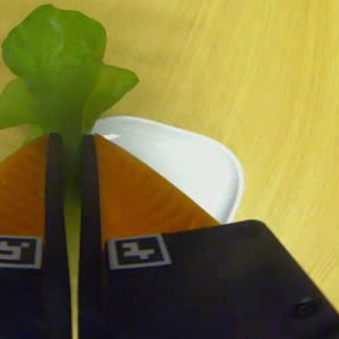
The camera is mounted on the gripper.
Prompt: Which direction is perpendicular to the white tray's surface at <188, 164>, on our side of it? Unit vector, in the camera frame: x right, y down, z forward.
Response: (0.14, -0.07, -0.99)

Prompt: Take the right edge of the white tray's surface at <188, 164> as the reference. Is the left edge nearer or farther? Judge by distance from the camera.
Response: Nearer

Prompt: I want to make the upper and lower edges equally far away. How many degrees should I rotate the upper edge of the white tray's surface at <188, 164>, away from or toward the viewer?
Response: Turn it 5 degrees toward the viewer

